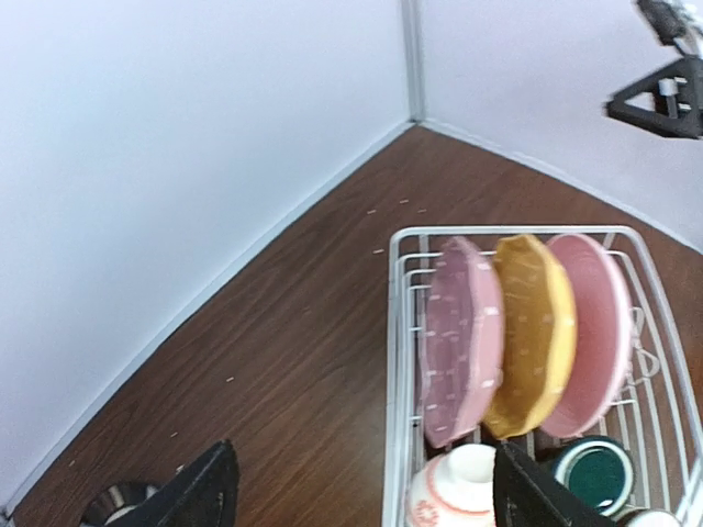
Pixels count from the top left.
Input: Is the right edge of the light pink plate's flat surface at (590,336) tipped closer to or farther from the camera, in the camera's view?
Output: Closer to the camera
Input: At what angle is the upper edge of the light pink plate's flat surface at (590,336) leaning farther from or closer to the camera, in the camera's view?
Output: Farther from the camera by 4°
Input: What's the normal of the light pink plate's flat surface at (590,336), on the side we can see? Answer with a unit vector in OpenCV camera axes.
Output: x=-0.99, y=-0.11, z=-0.04
